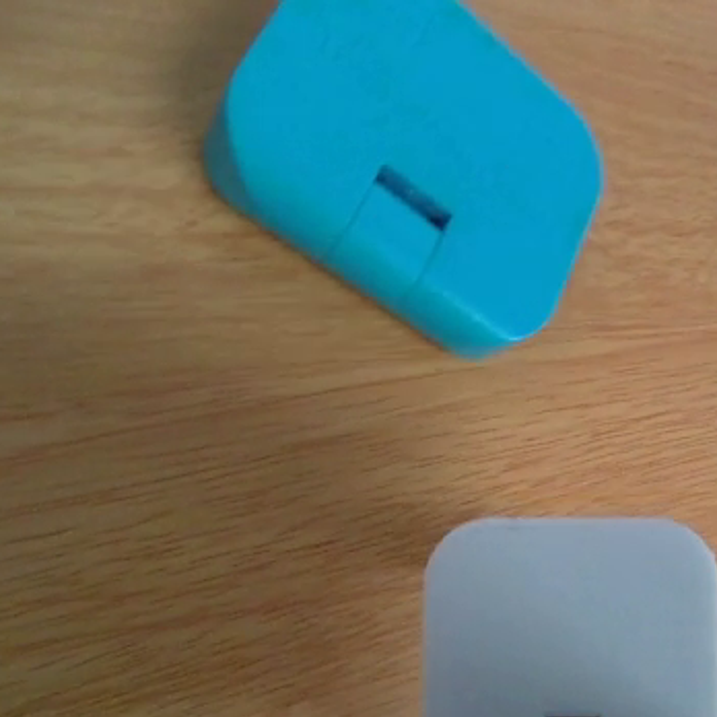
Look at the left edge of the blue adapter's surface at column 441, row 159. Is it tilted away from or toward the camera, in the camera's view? Toward the camera.
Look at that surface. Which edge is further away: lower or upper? The upper edge.
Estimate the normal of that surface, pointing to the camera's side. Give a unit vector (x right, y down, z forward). (0.36, -0.23, -0.91)
